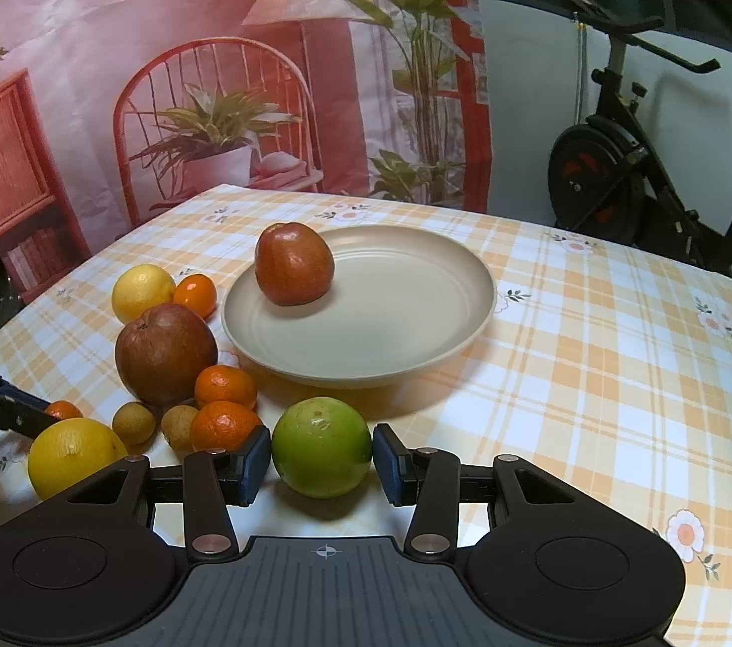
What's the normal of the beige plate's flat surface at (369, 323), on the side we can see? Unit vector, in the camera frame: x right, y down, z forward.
[-0.08, -0.77, -0.64]

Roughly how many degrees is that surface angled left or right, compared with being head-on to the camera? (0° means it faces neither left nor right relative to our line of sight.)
7° left

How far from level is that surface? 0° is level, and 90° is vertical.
2°

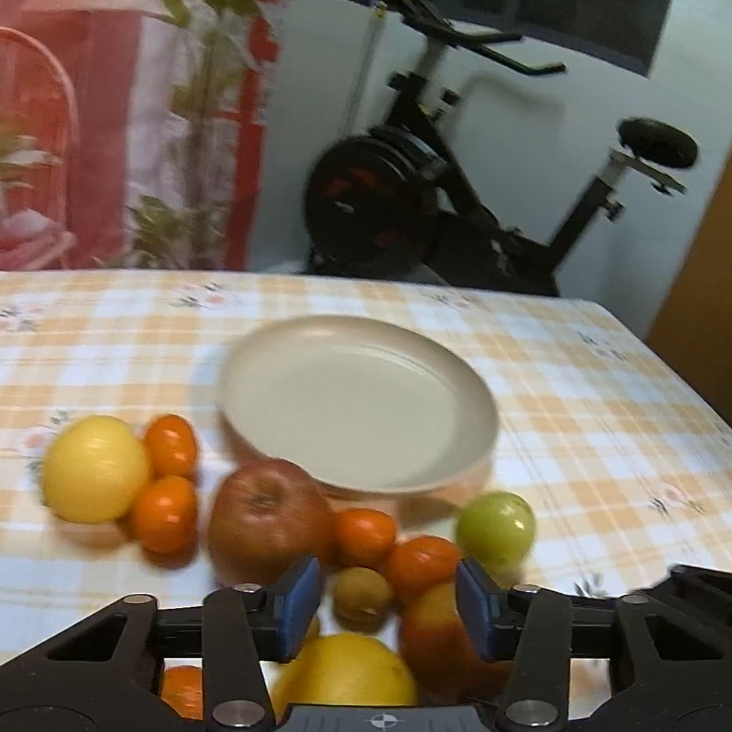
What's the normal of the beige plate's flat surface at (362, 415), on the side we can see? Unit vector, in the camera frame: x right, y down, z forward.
[0.21, -0.80, -0.56]

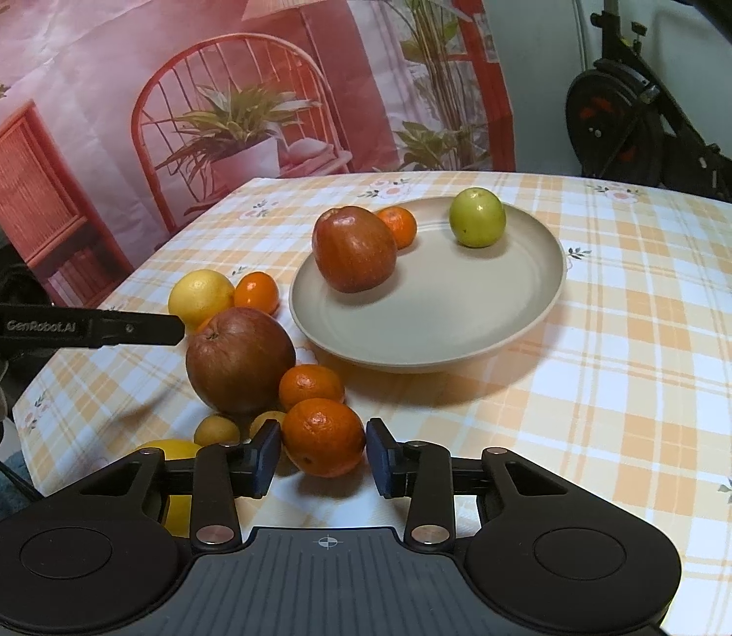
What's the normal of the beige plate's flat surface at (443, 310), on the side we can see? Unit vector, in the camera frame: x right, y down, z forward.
[-0.25, -0.72, -0.65]

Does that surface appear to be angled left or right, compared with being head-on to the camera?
Left

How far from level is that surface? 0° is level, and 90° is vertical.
1°

